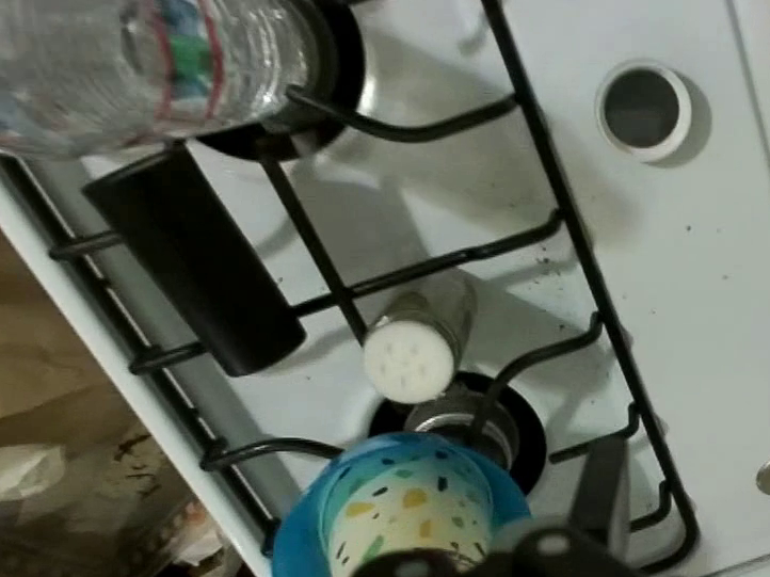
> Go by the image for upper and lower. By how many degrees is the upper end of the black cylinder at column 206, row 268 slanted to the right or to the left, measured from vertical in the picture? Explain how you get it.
Ends: upper column 131, row 163; lower column 273, row 363
Result: left by 35 degrees
